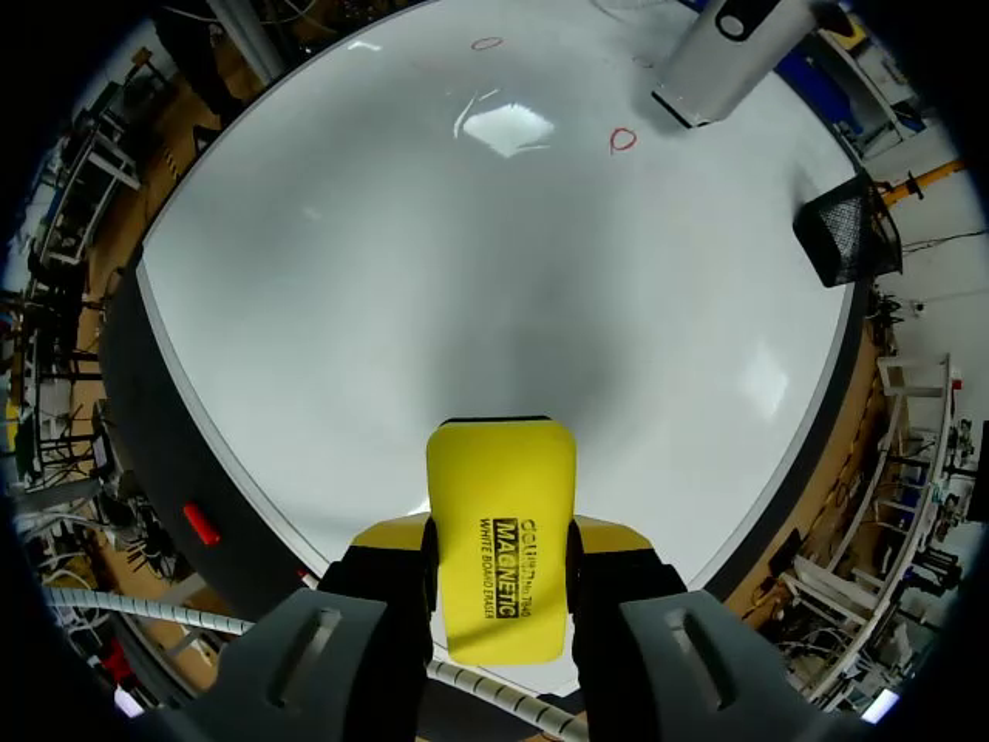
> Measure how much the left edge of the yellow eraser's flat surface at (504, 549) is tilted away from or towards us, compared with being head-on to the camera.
0 degrees.
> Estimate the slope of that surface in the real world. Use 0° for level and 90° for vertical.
4 degrees.
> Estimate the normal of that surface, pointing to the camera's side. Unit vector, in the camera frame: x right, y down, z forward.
[-0.03, -0.10, -0.99]
